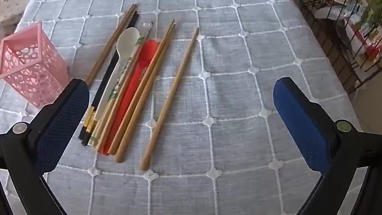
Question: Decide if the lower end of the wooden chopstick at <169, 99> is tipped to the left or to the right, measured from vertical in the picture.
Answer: left

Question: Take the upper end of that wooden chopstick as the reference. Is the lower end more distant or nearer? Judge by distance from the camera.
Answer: nearer

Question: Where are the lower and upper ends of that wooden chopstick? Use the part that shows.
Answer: <140, 169> and <198, 27>

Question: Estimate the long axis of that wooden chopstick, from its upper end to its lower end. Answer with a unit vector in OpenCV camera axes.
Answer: [-0.30, 0.89, -0.35]

